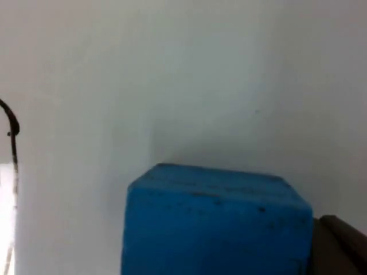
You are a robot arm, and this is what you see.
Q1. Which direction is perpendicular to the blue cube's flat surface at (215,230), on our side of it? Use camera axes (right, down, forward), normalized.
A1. (-0.15, 0.01, -0.99)

